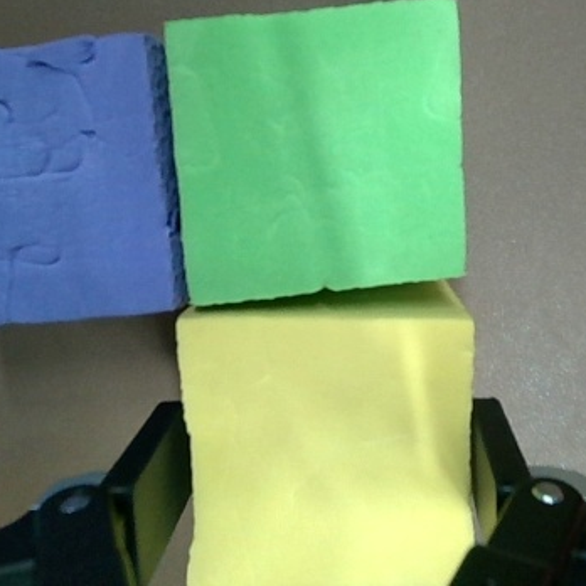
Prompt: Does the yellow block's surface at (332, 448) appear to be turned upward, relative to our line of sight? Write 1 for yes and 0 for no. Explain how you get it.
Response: Normal (right, down, forward): x=-0.12, y=0.21, z=-0.97
Result: 0

